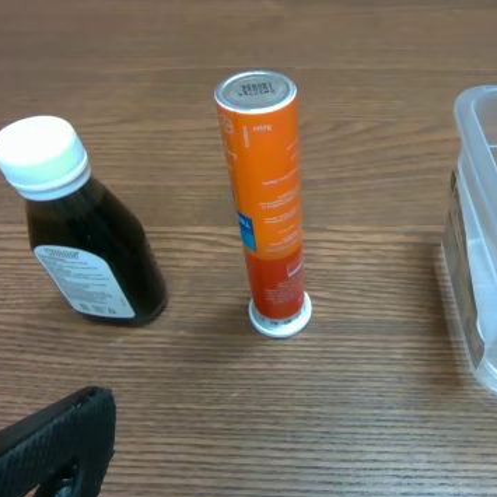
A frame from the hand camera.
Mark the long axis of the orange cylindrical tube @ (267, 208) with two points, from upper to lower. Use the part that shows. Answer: (250, 71) and (284, 337)
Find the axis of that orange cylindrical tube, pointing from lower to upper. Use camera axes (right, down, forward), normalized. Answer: (-0.13, -0.66, -0.74)
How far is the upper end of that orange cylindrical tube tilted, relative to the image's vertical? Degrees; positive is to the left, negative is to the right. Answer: 7
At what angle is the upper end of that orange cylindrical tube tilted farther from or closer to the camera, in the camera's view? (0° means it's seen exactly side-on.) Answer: closer to the camera by 47 deg
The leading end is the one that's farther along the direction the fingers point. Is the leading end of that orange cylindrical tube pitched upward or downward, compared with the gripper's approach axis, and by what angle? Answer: downward by 67 deg
